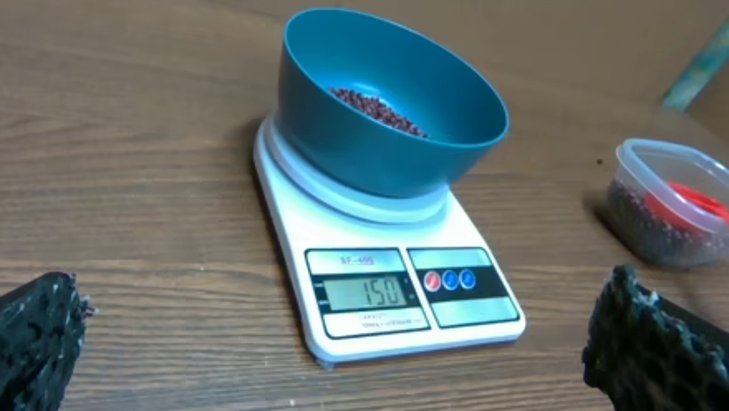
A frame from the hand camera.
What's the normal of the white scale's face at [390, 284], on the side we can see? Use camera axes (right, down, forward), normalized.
[0.42, -0.63, -0.66]

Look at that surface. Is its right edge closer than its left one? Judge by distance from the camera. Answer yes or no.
No.

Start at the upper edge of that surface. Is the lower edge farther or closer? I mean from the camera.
Closer.

